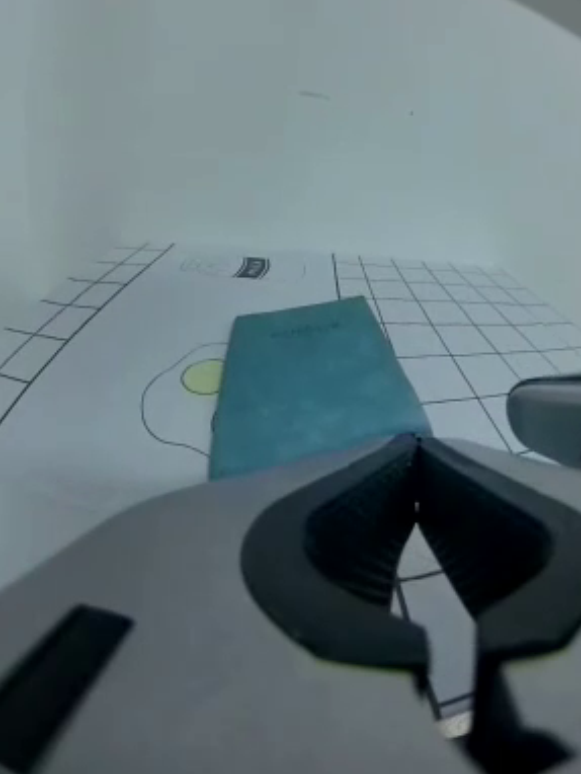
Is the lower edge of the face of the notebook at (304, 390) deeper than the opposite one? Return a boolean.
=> false
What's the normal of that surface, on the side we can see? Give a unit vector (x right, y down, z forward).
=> (-0.22, -0.69, -0.69)
